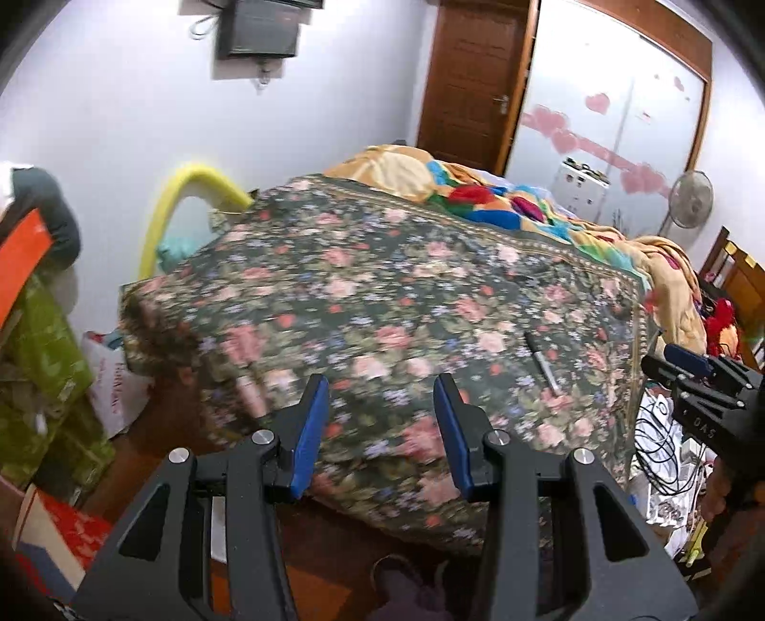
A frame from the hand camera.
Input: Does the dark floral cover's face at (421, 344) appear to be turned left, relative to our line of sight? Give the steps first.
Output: Normal (right, down, forward): [0.12, -0.71, -0.70]
Result: Nope.
